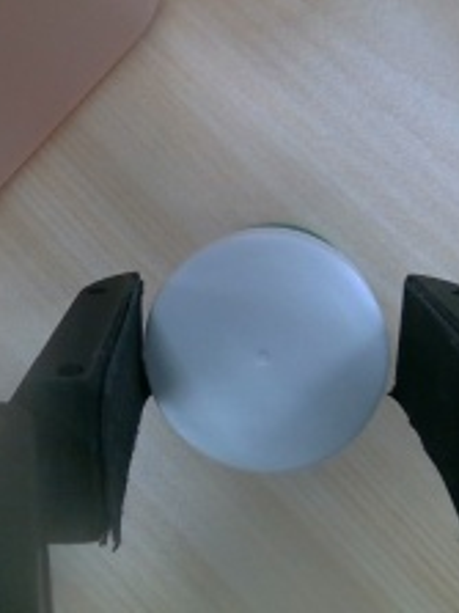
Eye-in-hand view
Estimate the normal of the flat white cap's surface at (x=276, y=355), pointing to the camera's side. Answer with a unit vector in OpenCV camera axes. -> (-0.09, 0.15, -0.98)
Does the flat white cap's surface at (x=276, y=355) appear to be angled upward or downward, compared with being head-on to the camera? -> down
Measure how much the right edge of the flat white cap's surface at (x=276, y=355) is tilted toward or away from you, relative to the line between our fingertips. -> 7° toward
